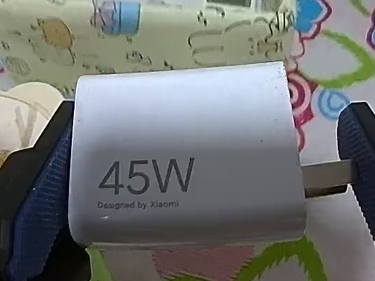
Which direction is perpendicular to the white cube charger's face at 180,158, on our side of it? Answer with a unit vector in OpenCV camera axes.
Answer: x=-0.11, y=-0.31, z=-0.95
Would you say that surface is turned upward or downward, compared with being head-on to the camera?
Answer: Up
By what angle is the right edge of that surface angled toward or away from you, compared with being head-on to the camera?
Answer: Toward by 7 degrees
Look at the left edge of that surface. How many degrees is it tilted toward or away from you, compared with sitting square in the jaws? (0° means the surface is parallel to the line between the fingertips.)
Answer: Away by 3 degrees
